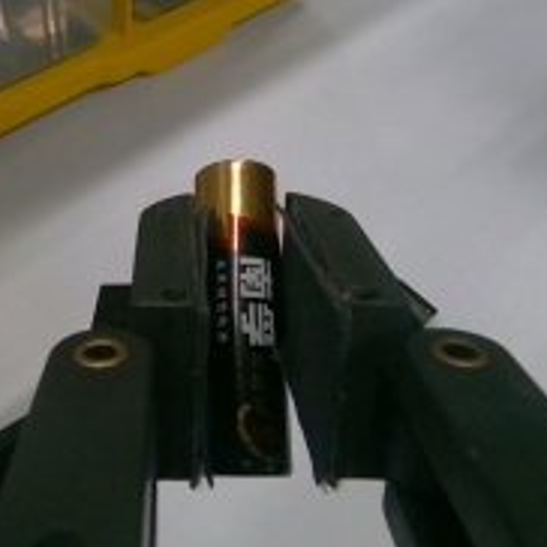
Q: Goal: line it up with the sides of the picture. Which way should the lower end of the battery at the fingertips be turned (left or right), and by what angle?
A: turn it 2 degrees left
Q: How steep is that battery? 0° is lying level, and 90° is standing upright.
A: 23 degrees
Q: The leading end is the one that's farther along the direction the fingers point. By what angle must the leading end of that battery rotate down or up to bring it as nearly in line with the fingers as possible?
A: turn it 56 degrees down
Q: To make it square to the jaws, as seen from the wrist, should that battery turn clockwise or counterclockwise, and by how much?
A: turn it 1 degree clockwise
